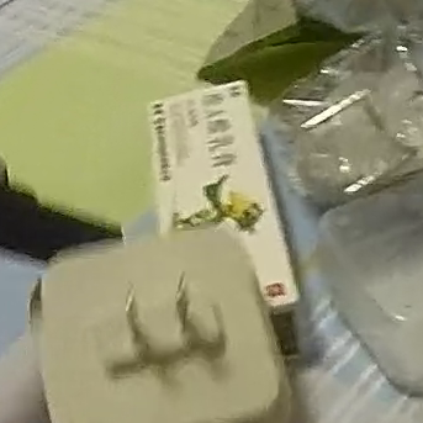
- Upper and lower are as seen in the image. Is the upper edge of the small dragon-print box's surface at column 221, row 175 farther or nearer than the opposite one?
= farther
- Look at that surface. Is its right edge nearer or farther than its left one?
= nearer
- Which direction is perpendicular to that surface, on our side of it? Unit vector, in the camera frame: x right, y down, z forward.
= [-0.23, -0.73, -0.65]
